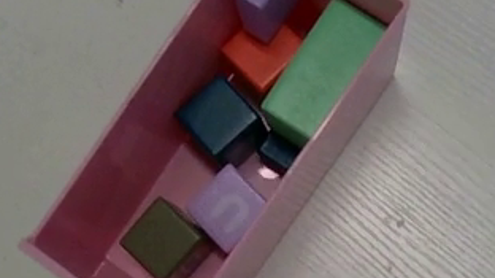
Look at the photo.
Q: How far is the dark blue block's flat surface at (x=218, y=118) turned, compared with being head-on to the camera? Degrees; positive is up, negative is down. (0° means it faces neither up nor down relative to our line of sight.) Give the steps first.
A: Normal (right, down, forward): x=-0.23, y=-0.27, z=-0.93
Result: 18
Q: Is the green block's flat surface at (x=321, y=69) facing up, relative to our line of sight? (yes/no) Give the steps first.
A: Normal (right, down, forward): x=-0.18, y=-0.26, z=-0.95
Result: Yes
